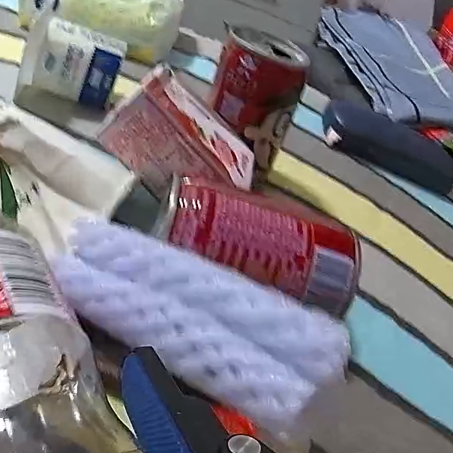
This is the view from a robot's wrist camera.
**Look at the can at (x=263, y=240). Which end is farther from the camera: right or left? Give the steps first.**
Ends: right (x=360, y=281); left (x=164, y=201)
Axis, left to right (right, down, forward): (0.93, 0.35, 0.15)
Result: the right end

